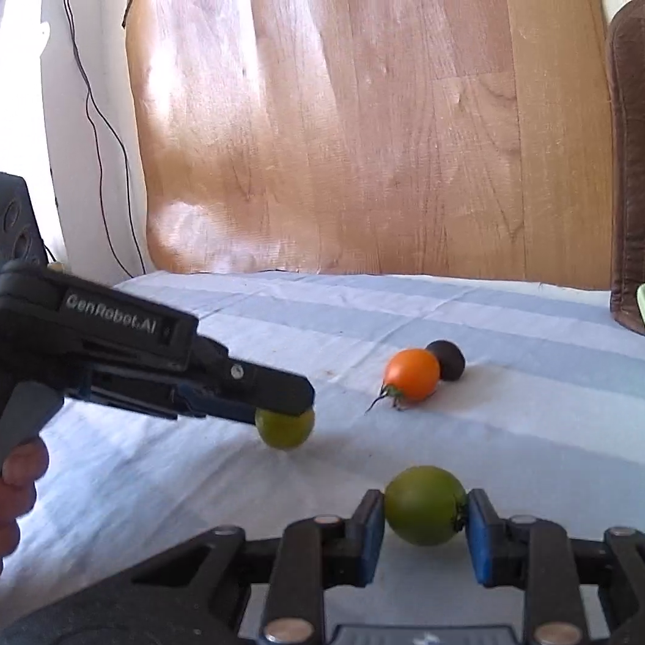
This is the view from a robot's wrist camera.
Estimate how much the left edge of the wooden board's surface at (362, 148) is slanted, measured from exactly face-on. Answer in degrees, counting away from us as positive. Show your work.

Normal (right, down, forward): (-0.62, 0.39, -0.68)
Result: 35

